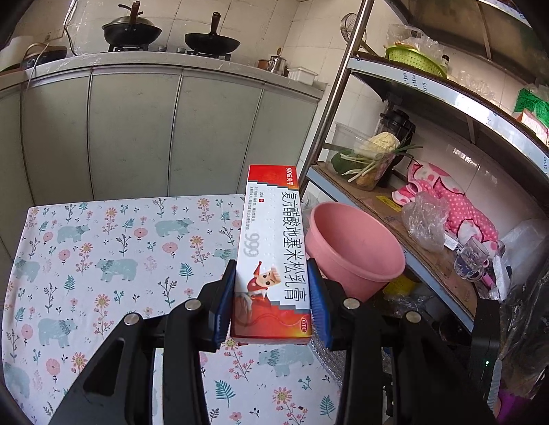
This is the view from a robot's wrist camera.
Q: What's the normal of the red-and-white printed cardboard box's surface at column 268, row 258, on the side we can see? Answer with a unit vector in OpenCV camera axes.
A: (0.02, -0.67, -0.74)
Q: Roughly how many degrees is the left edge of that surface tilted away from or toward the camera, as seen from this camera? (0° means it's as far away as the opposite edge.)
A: 0°
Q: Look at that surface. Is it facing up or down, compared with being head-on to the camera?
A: up
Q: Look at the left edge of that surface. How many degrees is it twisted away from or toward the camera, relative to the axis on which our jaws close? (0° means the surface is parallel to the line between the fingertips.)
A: 0°
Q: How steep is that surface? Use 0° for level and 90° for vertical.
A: 20°
